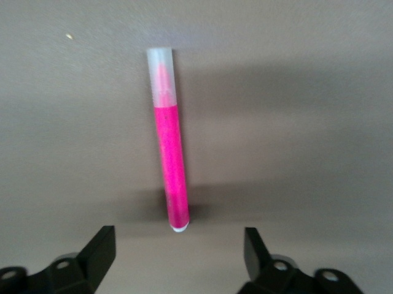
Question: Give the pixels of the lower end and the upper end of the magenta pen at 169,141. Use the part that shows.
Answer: 180,231 and 158,47

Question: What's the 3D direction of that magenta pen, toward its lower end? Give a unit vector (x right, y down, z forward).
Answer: [0.08, 0.95, 0.29]

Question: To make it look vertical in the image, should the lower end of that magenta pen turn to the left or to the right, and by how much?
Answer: Turn it 7 deg left

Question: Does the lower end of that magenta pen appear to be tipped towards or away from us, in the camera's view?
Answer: Away

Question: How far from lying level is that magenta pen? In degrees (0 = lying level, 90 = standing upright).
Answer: 2 deg

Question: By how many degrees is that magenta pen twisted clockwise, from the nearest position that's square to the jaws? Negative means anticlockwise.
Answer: -4

